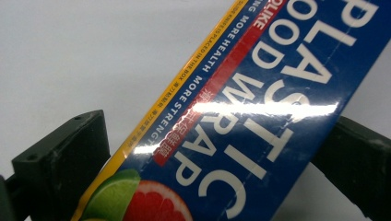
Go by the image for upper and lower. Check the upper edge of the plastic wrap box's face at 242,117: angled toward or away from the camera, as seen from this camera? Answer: Away
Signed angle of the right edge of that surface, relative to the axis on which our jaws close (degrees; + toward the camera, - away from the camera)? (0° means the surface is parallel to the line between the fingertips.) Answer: 7
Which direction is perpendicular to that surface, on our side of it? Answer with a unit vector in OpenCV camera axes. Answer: x=-0.11, y=-0.20, z=-0.97
